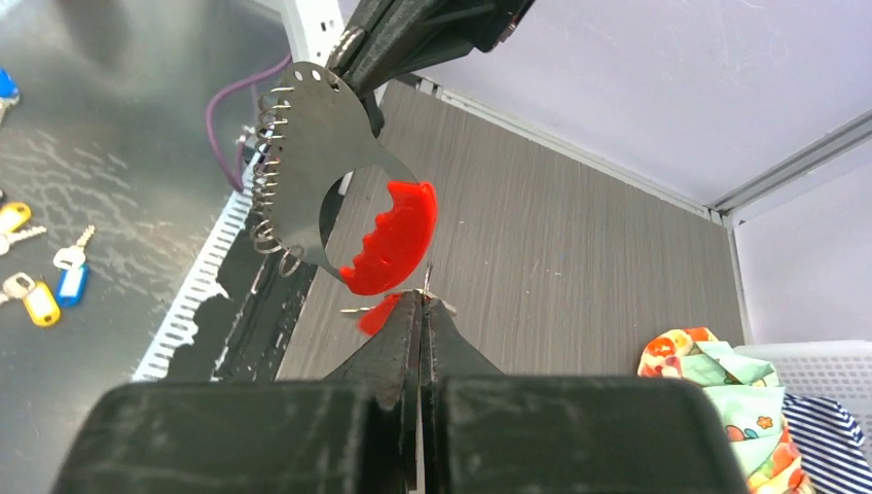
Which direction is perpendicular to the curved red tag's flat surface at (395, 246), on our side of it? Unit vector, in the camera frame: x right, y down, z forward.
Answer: x=-0.25, y=0.49, z=-0.83
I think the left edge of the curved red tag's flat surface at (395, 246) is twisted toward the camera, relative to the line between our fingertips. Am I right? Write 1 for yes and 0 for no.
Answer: 0
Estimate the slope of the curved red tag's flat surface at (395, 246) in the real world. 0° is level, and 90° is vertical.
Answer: 67°.
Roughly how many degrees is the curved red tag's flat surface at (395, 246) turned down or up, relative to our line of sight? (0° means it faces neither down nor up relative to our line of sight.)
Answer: Down by 31°.
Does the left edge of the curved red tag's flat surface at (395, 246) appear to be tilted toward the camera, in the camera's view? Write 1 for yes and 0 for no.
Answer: 0
